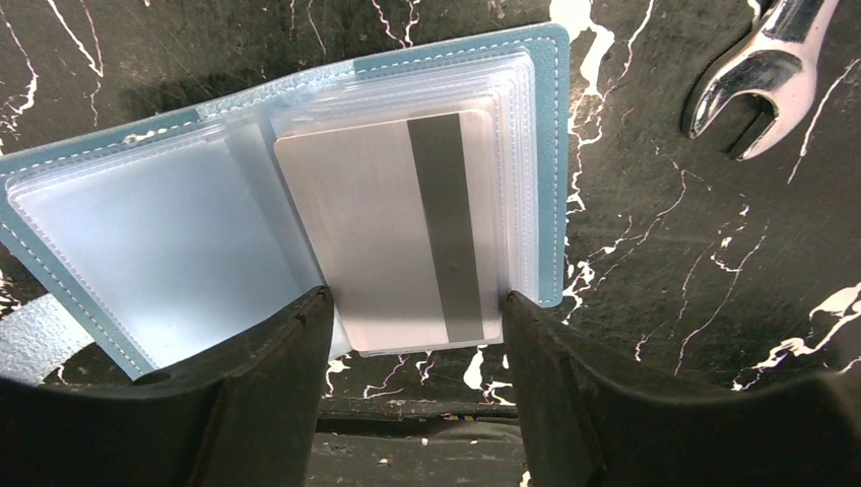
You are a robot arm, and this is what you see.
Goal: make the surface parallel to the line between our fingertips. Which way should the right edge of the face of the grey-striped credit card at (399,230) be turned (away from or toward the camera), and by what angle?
Turn it 1 deg away from the camera.
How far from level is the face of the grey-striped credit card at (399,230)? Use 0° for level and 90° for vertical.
3 deg.
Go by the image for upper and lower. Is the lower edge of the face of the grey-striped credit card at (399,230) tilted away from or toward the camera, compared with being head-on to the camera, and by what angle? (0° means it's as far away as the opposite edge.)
35 deg away.
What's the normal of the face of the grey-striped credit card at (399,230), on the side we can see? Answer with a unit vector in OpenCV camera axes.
[-0.01, 0.60, -0.80]
